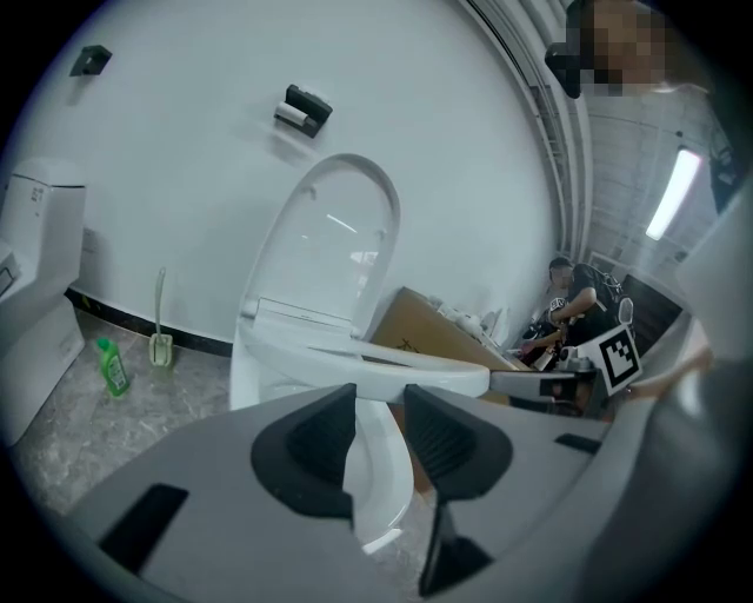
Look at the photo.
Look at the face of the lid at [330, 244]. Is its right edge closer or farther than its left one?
farther
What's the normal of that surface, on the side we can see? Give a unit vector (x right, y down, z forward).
[0.56, 0.31, -0.77]
